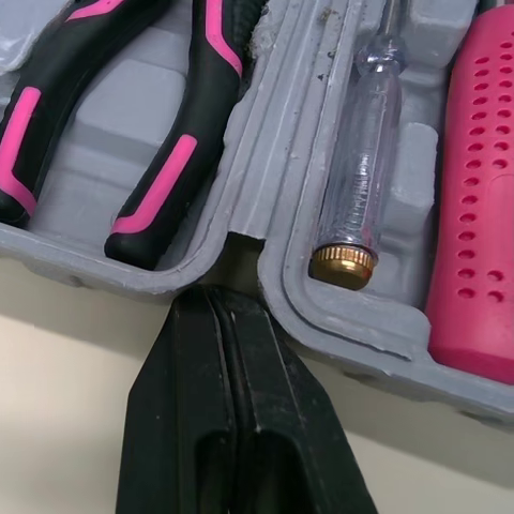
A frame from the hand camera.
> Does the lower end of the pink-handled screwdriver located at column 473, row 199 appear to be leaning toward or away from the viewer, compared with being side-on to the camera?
Toward
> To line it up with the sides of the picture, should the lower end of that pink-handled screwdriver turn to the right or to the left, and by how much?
Turn it 3° right
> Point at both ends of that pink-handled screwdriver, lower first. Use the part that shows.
column 464, row 376 and column 484, row 2
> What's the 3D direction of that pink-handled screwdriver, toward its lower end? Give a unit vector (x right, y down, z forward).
[-0.22, 0.89, -0.39]
